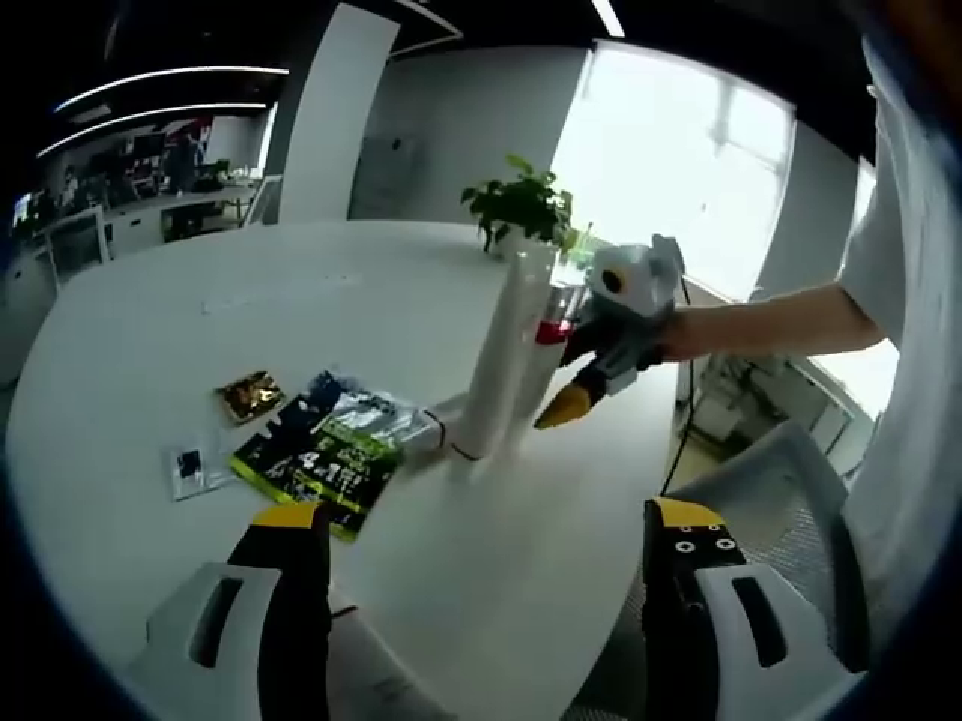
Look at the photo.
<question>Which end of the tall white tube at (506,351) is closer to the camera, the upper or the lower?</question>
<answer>upper</answer>
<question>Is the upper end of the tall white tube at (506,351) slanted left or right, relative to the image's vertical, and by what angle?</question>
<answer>right by 17 degrees</answer>
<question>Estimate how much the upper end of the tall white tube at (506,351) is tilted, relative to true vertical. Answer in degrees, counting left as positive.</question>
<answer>1</answer>
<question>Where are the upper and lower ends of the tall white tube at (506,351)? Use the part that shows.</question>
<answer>(539,243) and (472,459)</answer>
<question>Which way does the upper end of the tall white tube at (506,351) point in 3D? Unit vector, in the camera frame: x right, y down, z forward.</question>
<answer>(0.23, -0.84, -0.50)</answer>
